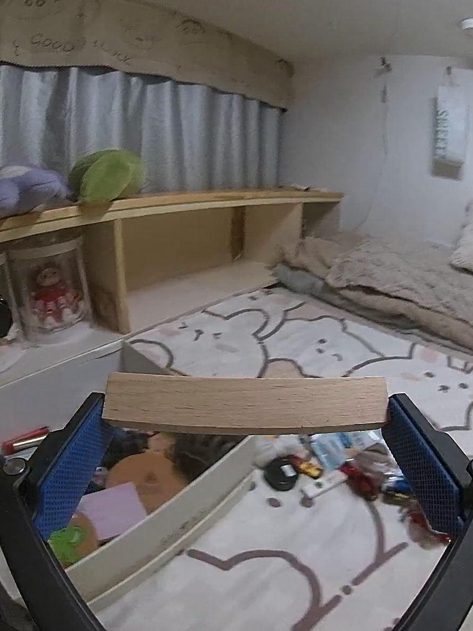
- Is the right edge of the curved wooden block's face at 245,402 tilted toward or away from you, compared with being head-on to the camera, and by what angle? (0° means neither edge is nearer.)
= 2° away
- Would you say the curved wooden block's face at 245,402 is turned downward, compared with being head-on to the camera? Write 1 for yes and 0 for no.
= 0
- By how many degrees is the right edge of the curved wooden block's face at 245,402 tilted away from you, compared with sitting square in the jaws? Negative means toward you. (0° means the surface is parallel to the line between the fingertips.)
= 3
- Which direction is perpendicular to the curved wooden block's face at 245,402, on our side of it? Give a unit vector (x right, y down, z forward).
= x=0.01, y=-0.49, z=-0.87
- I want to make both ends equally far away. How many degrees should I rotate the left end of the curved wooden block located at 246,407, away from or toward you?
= turn it 3° away from me
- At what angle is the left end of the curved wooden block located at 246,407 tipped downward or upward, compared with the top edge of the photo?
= 0°
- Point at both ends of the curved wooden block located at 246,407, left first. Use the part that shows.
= 104,401 and 387,400
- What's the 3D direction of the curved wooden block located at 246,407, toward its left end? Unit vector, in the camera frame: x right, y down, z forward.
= x=-1.00, y=-0.01, z=-0.01
